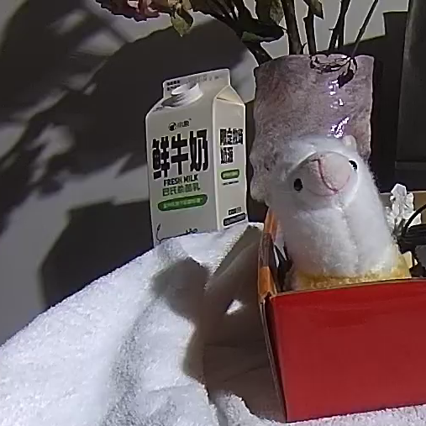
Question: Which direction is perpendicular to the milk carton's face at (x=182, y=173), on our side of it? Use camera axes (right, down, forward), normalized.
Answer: x=-0.40, y=0.09, z=-0.91

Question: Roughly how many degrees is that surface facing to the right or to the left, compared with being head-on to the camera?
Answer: Left by 27°.

